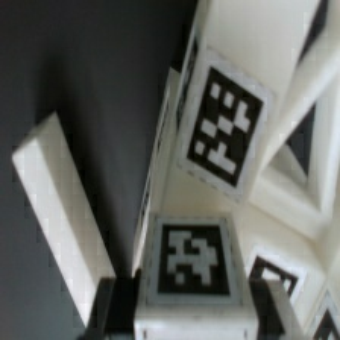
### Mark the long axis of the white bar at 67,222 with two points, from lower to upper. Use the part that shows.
100,307 and 31,131

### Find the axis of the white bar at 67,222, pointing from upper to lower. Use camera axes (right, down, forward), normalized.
x=0.37, y=0.83, z=0.41

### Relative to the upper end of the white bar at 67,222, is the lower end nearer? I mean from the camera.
no

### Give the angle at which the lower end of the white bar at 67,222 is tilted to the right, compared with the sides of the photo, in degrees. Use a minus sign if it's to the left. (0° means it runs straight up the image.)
21

